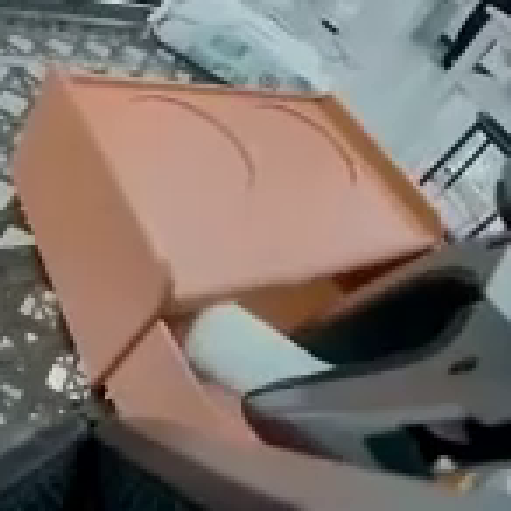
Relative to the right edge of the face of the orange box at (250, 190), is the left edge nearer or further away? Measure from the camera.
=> nearer
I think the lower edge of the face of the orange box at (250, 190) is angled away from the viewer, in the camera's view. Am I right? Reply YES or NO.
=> NO
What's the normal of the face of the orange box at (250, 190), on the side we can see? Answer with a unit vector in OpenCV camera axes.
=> [0.55, -0.58, -0.60]
